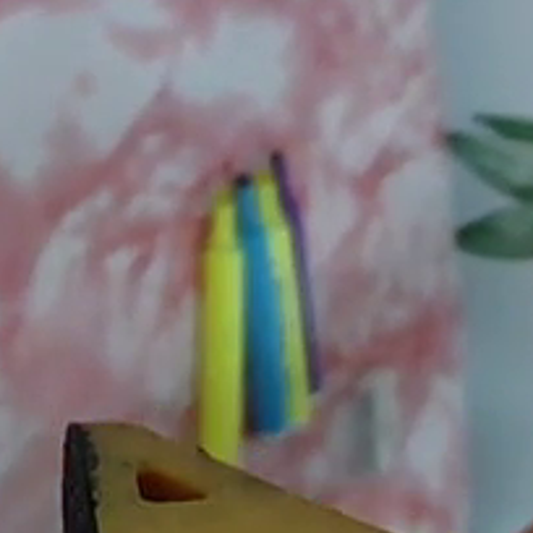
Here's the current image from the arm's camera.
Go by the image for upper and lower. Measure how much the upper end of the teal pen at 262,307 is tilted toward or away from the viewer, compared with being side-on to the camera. Toward the viewer by 14°
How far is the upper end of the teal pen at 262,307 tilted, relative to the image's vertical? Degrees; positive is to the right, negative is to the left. -6
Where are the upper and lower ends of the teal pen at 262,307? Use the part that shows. 246,178 and 274,435
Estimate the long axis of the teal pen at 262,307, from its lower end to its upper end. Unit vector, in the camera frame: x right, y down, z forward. x=-0.13, y=-0.97, z=-0.21
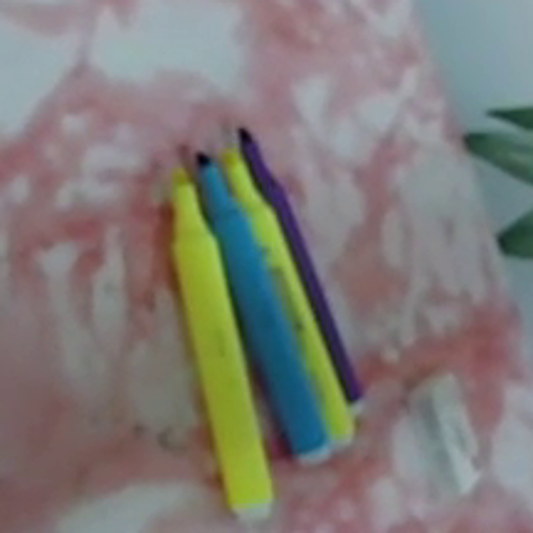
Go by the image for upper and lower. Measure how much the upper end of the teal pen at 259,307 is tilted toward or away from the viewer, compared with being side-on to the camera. Toward the viewer by 8°
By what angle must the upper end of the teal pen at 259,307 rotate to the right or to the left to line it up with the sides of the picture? Turn it to the right by 19°
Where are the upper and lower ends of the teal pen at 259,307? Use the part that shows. 205,154 and 312,461
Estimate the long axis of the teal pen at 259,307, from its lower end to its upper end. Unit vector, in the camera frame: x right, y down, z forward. x=-0.33, y=-0.94, z=-0.09
